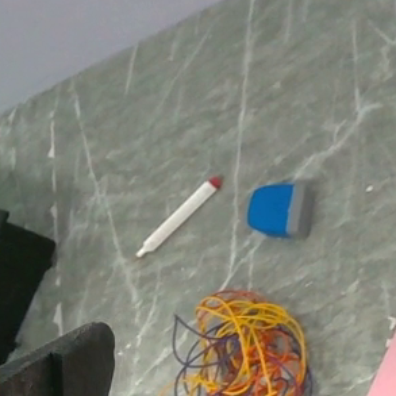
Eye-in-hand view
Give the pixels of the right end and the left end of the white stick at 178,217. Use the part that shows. 219,177 and 137,257
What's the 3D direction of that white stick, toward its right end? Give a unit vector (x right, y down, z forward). (0.71, -0.69, -0.17)
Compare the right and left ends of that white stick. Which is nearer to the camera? right
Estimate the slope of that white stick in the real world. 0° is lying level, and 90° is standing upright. 0°
